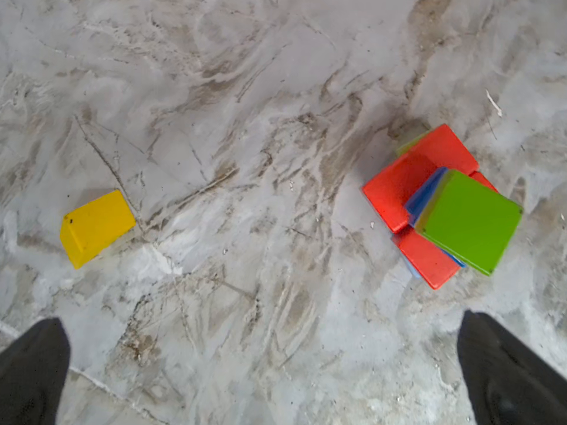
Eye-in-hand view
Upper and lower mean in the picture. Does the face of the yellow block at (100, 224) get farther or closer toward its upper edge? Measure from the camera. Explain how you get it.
Normal (right, down, forward): x=0.48, y=-0.35, z=-0.81
Result: Farther.

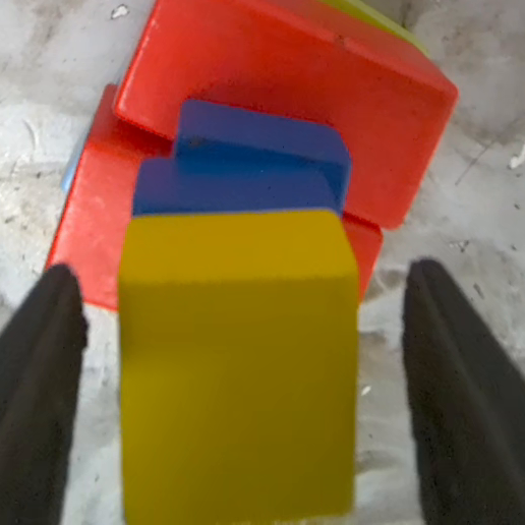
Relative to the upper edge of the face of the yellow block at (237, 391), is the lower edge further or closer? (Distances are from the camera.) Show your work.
Normal (right, down, forward): x=0.09, y=0.48, z=-0.87
Result: Further.

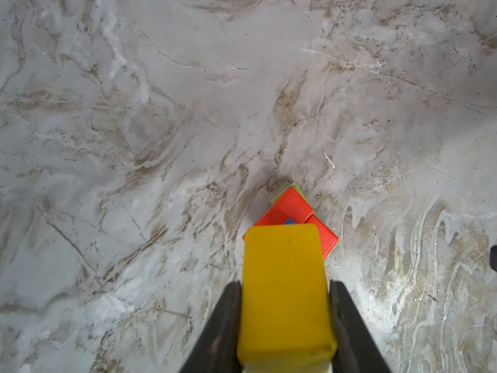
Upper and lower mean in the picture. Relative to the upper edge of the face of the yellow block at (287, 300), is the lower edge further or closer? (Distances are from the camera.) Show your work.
Normal (right, down, forward): x=-0.12, y=-0.68, z=-0.72
Result: Closer.

